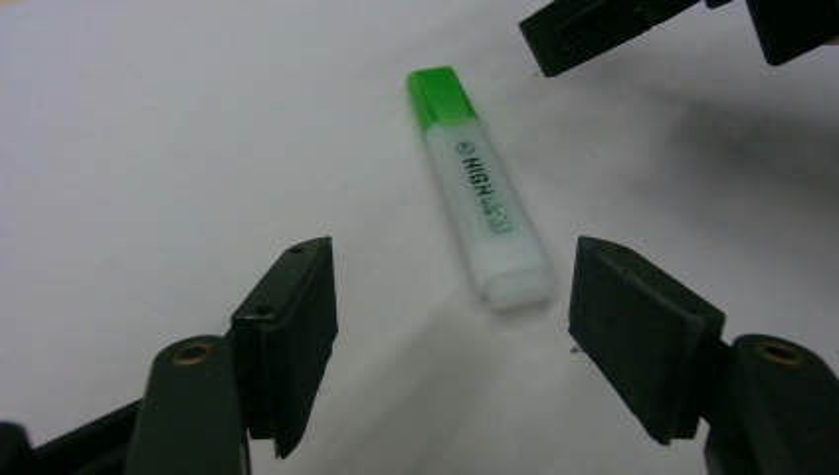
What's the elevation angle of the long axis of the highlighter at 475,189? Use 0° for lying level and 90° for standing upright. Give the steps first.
Ends: upper 425,66; lower 524,308
Axis, lower to upper (right, down, forward): [-0.24, -0.81, 0.54]
Up: [0.00, -0.58, -0.81]
Result: 2°
